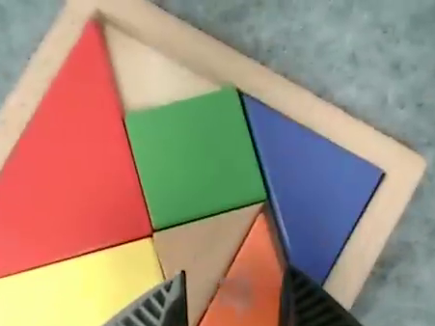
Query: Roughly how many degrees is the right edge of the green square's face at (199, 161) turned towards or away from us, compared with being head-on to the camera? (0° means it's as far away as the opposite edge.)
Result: 5 degrees towards
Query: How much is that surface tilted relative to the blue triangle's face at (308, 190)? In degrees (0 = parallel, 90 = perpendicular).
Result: 0 degrees
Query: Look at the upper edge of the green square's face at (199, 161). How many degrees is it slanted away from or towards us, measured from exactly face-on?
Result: 13 degrees away
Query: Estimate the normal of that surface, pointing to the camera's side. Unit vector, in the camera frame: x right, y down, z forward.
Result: [-0.05, -0.22, -0.97]
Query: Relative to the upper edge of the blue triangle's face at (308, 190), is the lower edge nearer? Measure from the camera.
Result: Yes
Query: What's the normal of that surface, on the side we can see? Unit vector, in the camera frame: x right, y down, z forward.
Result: [-0.05, -0.22, -0.97]
